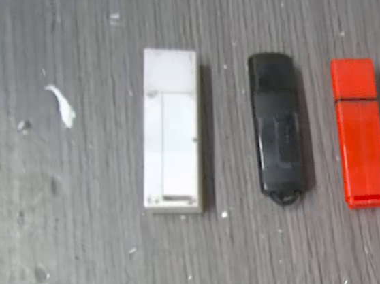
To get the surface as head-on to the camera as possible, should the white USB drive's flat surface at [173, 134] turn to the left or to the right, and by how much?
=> Turn it 14° right.
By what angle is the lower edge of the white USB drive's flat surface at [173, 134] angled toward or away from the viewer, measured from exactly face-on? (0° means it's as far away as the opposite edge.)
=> 25° toward.
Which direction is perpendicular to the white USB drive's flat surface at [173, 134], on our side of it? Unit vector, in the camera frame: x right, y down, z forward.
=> [-0.20, -0.41, -0.89]
